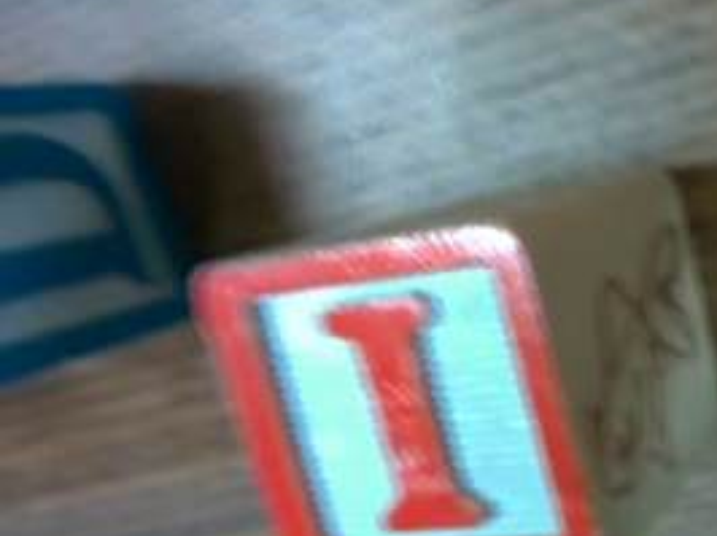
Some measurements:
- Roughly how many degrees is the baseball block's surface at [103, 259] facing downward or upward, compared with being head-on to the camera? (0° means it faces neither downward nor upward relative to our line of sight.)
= up by 12°
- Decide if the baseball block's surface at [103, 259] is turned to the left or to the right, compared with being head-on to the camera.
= right
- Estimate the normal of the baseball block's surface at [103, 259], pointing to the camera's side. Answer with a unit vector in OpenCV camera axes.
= x=0.75, y=-0.15, z=-0.64
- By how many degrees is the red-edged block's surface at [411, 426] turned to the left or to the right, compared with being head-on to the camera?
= left by 38°
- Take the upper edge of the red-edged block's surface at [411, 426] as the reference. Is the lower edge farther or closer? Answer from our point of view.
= farther
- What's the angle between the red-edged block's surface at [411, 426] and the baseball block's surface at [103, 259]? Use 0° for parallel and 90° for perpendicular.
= 88°
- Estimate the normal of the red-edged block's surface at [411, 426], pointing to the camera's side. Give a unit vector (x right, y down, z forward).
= x=-0.61, y=0.27, z=-0.74
